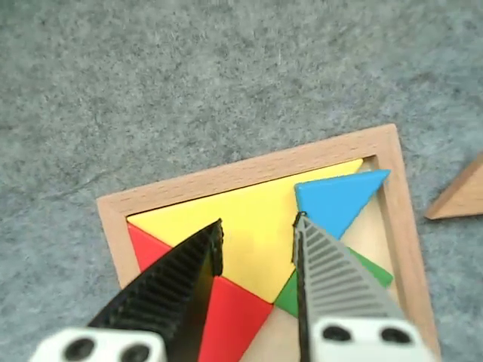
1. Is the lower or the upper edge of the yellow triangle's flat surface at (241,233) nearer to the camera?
The upper edge
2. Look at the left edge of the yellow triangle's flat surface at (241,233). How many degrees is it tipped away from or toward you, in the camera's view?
Away from me by 1 degree
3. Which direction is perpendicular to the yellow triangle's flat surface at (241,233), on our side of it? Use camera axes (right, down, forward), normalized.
(-0.02, 0.10, -1.00)
